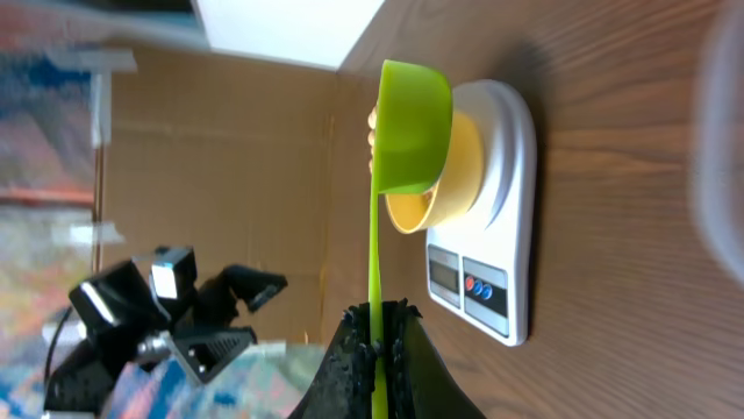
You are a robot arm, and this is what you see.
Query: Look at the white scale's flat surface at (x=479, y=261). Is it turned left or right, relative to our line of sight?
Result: Left.
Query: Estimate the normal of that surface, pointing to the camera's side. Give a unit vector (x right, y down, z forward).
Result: [-0.95, 0.07, -0.30]
